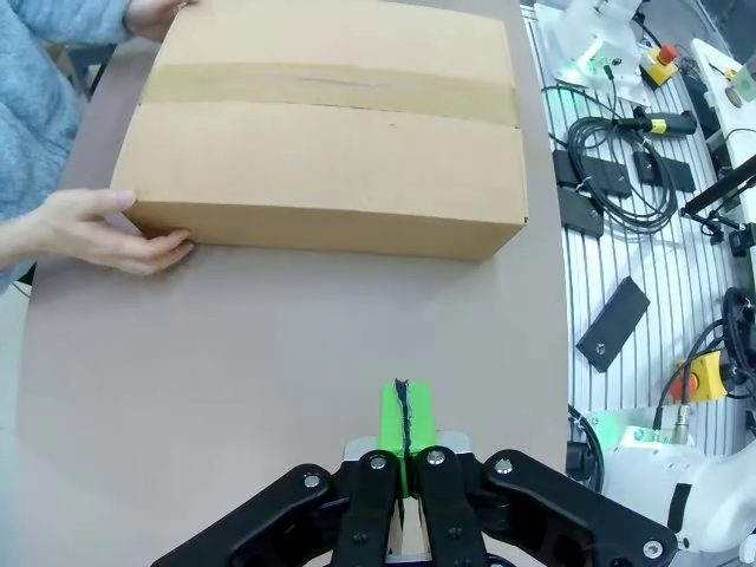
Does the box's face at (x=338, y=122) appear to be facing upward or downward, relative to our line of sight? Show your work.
Normal (right, down, forward): x=0.09, y=-0.24, z=-0.97
Result: Up.
